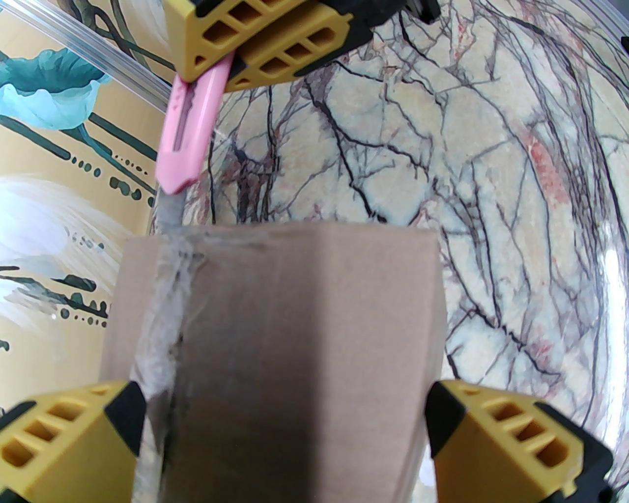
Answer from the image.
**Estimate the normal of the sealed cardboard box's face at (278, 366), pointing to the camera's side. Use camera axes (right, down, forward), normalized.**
[-0.29, -0.38, -0.88]

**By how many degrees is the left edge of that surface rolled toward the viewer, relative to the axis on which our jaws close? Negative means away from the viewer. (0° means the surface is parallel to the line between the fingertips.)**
-24

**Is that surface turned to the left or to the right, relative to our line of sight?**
To the left

